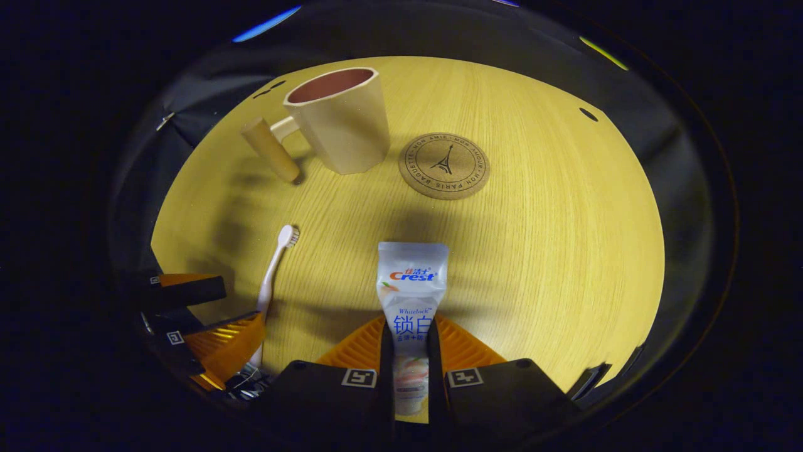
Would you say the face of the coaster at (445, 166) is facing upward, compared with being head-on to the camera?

Yes.

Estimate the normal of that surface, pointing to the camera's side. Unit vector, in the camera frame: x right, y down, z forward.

[-0.09, -0.34, -0.94]

